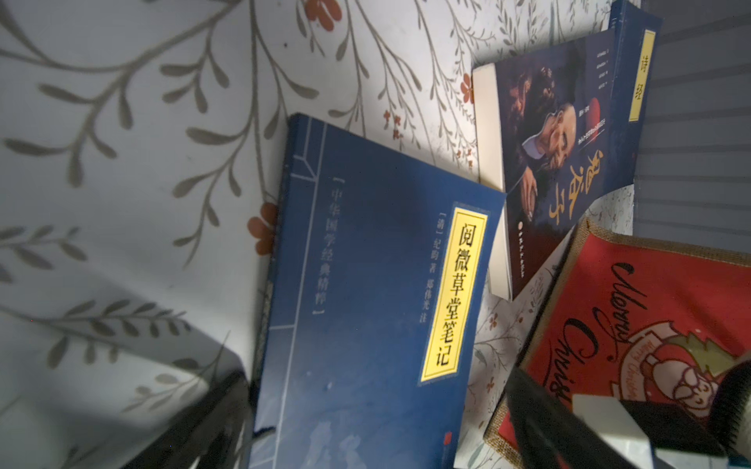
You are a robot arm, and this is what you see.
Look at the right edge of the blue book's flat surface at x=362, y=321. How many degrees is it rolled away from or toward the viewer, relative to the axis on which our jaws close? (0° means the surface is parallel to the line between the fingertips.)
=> away from the viewer by 34 degrees
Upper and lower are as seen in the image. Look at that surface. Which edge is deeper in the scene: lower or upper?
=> the lower edge
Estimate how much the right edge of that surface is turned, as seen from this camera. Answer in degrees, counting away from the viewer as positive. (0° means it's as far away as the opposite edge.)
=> 35
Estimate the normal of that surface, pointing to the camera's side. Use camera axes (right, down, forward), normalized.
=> (0.56, 0.16, -0.81)
